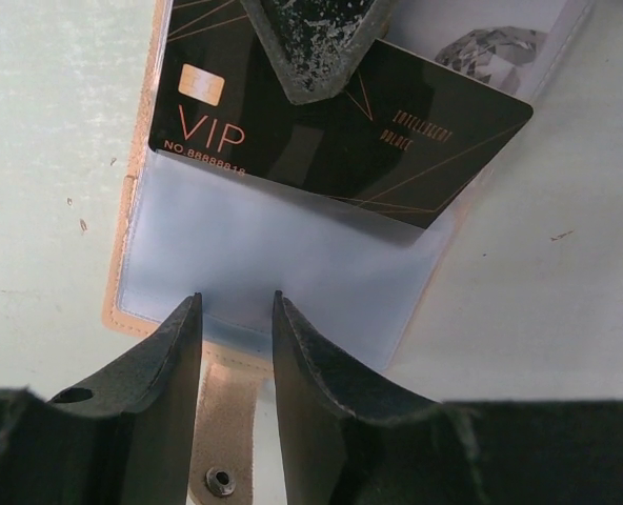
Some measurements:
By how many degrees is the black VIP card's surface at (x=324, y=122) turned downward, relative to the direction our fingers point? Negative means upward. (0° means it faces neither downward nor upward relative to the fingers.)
-10
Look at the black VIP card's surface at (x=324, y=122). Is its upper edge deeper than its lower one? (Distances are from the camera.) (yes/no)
No
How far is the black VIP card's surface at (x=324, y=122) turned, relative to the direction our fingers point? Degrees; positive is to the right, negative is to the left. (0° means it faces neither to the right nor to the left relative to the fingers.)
-8
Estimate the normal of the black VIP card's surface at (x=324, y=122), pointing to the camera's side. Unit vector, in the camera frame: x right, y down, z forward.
(-0.01, 0.65, -0.76)
